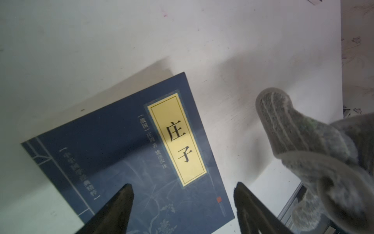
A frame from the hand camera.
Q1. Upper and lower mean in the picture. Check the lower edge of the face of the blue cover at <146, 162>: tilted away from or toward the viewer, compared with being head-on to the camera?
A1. Away

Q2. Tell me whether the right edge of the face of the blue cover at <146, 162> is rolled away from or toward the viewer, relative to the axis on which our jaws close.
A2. Away

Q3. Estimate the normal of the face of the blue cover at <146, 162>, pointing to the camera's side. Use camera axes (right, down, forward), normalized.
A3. [0.37, 0.18, -0.91]

